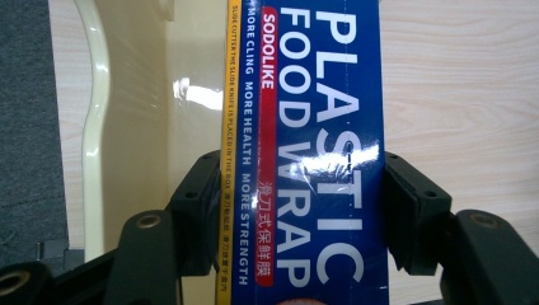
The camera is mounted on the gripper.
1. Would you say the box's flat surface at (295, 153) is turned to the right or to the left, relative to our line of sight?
Right
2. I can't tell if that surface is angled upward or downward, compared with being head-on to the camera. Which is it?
Up
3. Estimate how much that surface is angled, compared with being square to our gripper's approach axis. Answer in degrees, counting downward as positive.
-27
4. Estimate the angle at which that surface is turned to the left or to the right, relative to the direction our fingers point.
Right by 6°
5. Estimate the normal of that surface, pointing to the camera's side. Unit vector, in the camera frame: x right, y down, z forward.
(0.09, -0.15, -0.98)
